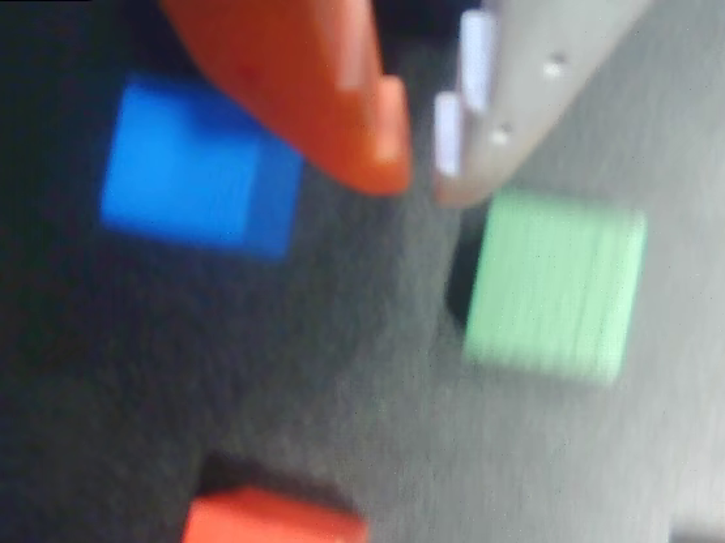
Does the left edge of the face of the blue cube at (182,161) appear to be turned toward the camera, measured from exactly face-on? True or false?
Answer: False
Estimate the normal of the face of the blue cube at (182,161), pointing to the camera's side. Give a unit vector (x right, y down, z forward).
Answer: (-0.19, -0.05, -0.98)
